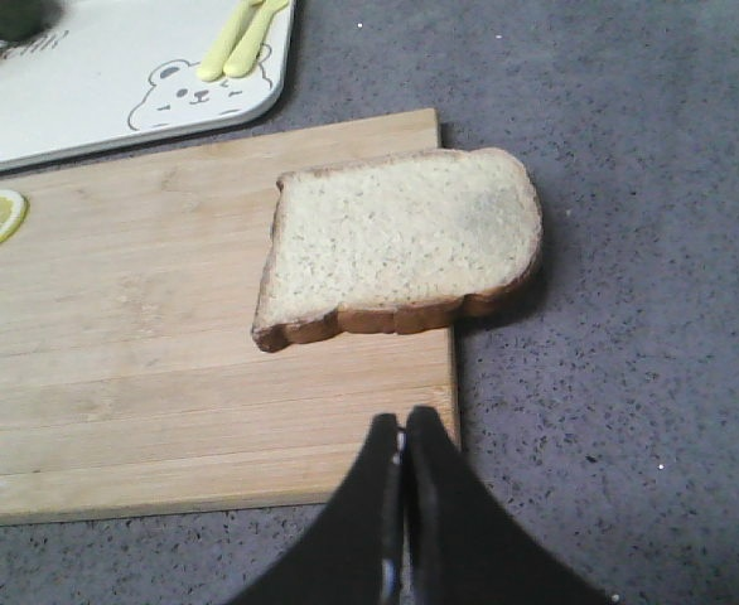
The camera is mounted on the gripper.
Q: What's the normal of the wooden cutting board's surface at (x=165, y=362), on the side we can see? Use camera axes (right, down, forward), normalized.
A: [-0.24, -0.57, -0.78]
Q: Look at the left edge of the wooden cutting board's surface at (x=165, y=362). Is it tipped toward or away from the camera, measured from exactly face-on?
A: Away.
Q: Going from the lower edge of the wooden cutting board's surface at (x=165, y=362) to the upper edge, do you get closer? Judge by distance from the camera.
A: No.
